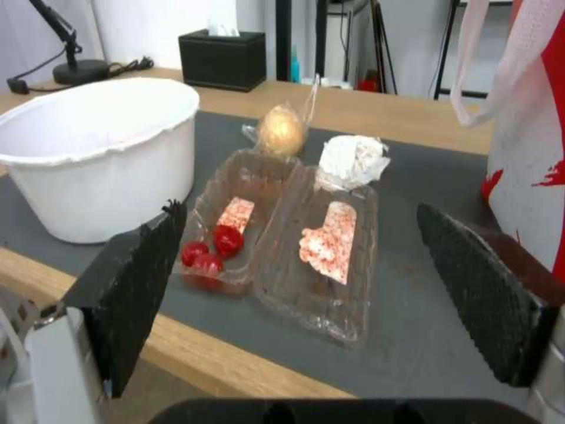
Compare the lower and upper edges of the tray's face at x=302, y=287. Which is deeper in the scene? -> upper
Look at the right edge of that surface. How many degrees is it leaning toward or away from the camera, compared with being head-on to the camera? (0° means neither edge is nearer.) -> away by 3 degrees
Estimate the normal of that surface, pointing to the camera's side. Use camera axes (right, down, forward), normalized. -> [0.00, -0.83, -0.56]
